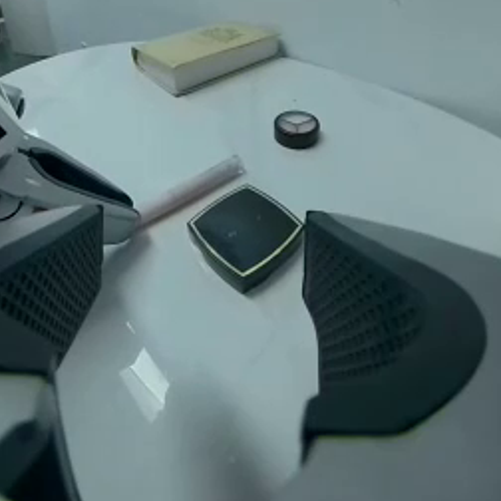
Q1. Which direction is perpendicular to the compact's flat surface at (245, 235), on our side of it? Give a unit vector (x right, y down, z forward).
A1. [0.00, -0.55, -0.84]

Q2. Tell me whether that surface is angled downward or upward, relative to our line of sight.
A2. Upward

